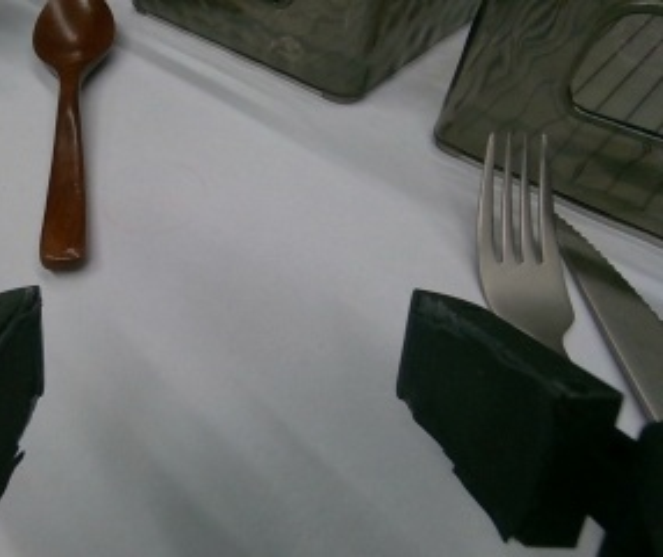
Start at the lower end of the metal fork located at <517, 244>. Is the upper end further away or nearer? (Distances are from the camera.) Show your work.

Ends: upper <490, 135>; lower <545, 356>
Axis, lower to upper (right, down, forward): (0.01, -0.81, 0.58)
Result: Further away.

